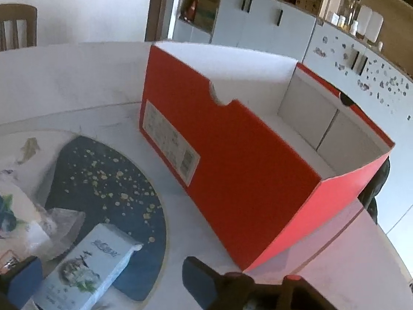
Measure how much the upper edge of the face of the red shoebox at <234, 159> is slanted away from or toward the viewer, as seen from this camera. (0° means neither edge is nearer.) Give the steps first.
Normal (right, down, forward): (-0.76, 0.15, -0.64)
Result: toward by 12°

